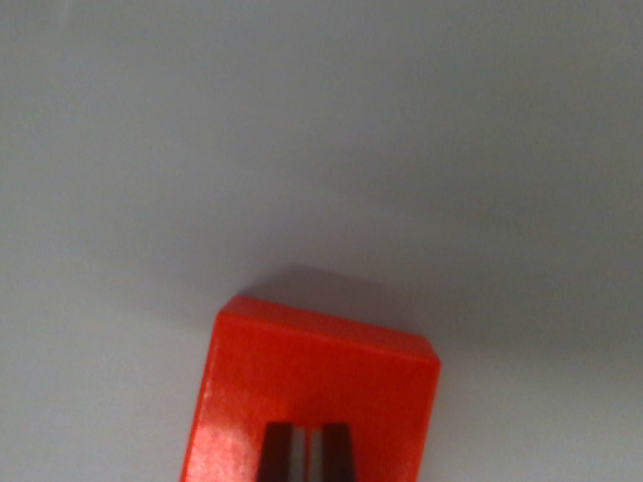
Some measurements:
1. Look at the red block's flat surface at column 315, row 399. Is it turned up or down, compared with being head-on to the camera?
down
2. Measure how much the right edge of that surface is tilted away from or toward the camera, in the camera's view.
toward the camera by 2°
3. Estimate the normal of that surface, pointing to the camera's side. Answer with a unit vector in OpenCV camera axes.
(-0.03, 0.09, -1.00)
